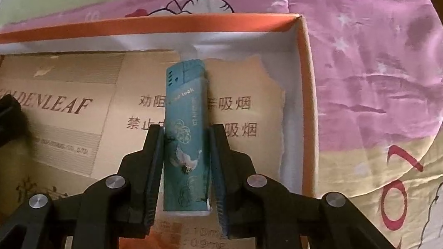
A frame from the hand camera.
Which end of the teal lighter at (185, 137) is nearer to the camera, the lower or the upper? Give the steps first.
Ends: upper (186, 59); lower (184, 215)
Axis, lower to upper (right, down, forward): [-0.06, -0.91, 0.42]
Result: The lower end

